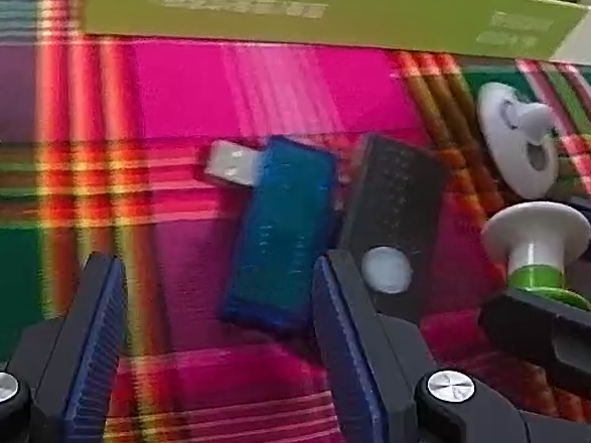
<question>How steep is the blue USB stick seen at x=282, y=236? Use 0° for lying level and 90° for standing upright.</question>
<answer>2 degrees</answer>
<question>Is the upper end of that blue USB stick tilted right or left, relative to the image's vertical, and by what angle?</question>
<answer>13 degrees right</answer>
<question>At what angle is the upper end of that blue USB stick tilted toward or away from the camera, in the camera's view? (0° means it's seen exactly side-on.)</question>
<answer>30 degrees away</answer>
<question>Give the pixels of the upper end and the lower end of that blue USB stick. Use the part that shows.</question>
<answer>x=303, y=142 and x=260, y=329</answer>
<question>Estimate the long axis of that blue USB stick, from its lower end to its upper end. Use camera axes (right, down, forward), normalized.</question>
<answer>[0.18, -0.84, 0.51]</answer>
